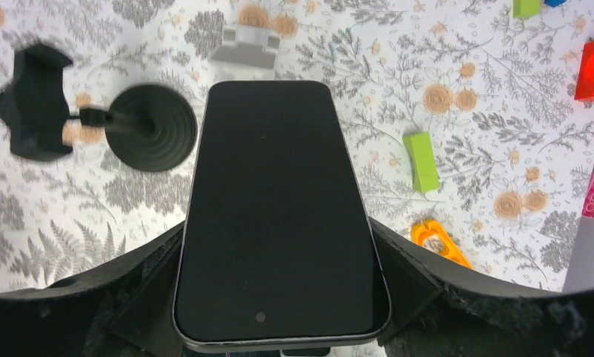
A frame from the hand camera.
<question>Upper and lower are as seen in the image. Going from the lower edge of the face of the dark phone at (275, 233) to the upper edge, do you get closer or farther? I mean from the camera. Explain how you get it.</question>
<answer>Normal (right, down, forward): x=0.06, y=-0.66, z=-0.75
Result: Farther</answer>
